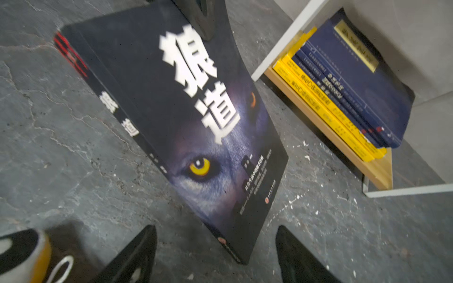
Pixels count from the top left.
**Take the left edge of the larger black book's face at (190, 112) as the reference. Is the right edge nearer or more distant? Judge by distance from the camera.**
More distant.

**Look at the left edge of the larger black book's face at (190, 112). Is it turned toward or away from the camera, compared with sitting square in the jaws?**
Toward.

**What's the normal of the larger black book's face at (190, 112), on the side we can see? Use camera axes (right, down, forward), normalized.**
[0.72, -0.10, -0.68]

